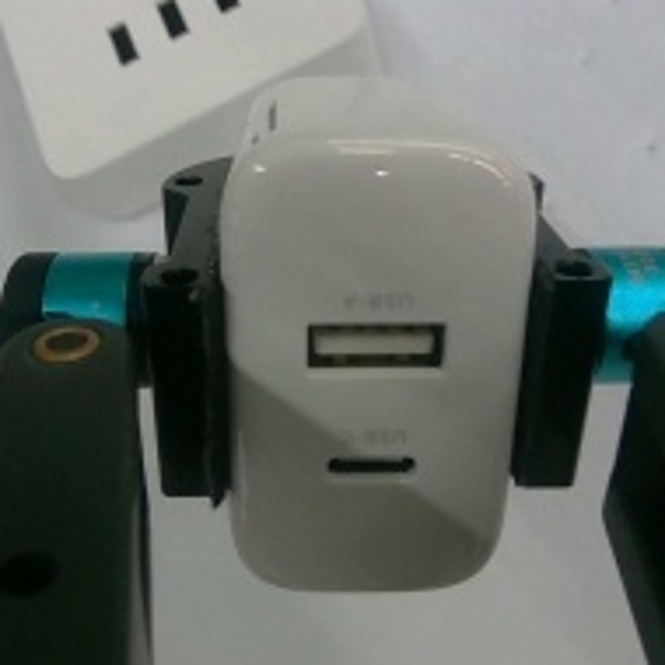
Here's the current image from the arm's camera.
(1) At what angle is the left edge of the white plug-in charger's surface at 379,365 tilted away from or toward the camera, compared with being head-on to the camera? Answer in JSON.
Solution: {"direction": "toward", "degrees": 6}
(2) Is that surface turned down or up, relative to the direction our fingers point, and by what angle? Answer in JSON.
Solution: {"direction": "down", "degrees": 1}
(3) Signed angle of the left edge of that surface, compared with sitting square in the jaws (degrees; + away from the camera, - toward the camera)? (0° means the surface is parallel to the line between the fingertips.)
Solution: 1
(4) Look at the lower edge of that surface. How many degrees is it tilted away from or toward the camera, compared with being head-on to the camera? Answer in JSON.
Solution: {"direction": "away", "degrees": 27}
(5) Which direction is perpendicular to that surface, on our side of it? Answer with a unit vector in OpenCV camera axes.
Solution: (0.04, 0.41, -0.91)
